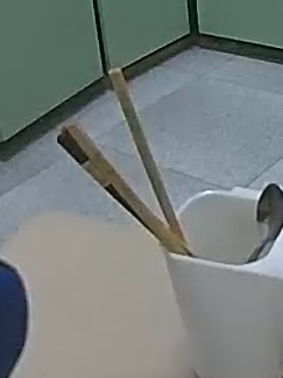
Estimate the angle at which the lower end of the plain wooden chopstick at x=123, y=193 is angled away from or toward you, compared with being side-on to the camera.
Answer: away by 29°
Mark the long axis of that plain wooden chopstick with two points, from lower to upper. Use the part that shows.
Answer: x=185, y=257 and x=62, y=127
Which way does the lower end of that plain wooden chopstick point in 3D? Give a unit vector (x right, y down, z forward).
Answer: (0.60, 0.64, 0.49)
